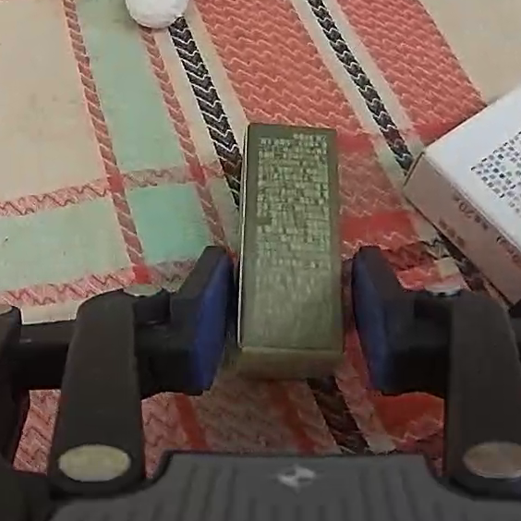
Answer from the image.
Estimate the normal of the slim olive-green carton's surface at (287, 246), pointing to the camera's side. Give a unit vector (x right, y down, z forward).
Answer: x=0.06, y=-0.38, z=-0.92
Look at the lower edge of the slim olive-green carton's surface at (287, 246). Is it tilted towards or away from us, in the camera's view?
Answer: Towards.
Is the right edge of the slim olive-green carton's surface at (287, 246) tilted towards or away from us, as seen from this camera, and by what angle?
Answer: Away by 6°.
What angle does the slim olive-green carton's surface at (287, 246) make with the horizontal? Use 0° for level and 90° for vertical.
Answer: 6°.
